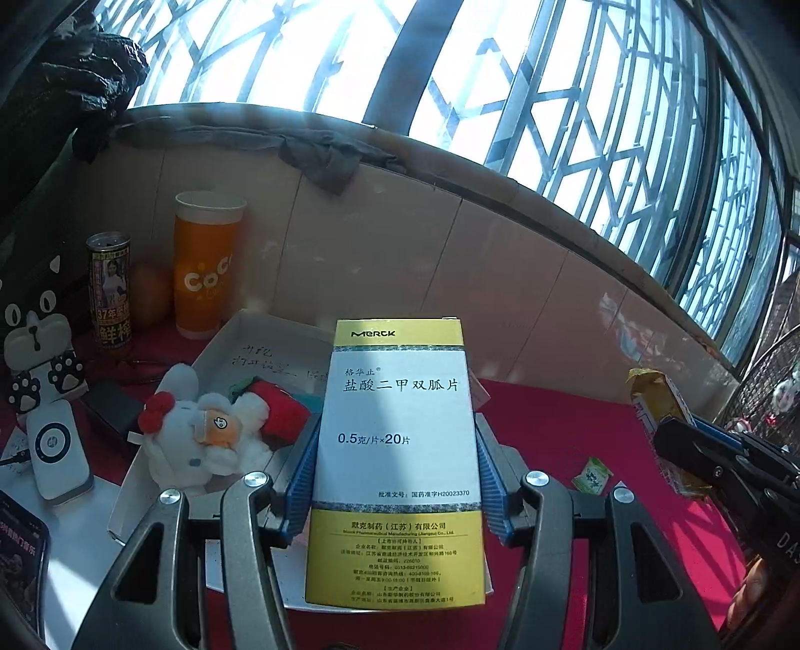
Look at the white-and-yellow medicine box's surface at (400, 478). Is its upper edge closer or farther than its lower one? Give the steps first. Normal (right, down, forward): x=-0.03, y=-0.66, z=-0.75
Result: Farther.
